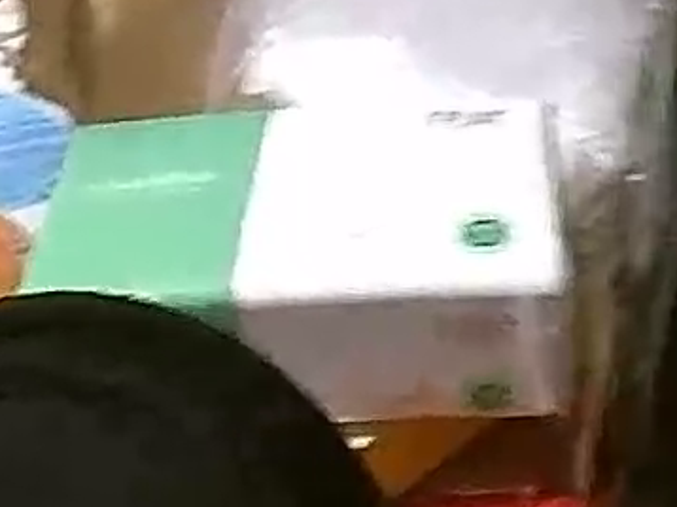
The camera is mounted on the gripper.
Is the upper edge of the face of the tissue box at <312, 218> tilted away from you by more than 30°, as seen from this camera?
Yep
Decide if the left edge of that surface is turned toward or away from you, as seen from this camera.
Away
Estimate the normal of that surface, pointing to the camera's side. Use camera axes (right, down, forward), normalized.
(-0.11, -0.80, -0.59)
